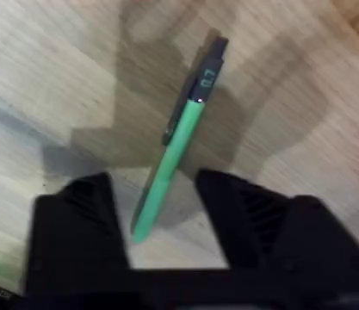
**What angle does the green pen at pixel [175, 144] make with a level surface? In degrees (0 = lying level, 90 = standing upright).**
1 degree.

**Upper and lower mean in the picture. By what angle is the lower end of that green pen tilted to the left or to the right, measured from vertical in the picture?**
Left by 22 degrees.

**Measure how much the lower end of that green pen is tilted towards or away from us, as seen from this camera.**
Away by 28 degrees.

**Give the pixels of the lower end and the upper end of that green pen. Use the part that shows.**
[136, 242] and [219, 36]

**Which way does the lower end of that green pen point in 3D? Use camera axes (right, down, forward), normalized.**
x=-0.33, y=0.83, z=0.44

